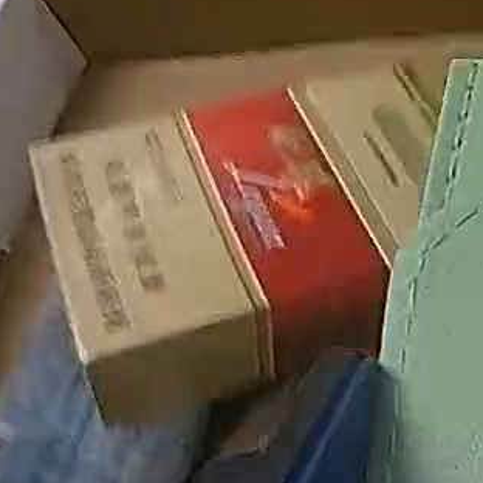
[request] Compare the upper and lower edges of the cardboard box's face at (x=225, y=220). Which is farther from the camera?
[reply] The upper edge.
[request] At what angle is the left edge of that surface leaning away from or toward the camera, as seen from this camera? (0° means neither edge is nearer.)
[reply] 6 degrees away from the camera.
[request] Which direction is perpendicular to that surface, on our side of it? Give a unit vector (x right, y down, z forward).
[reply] x=-0.07, y=-0.64, z=-0.77
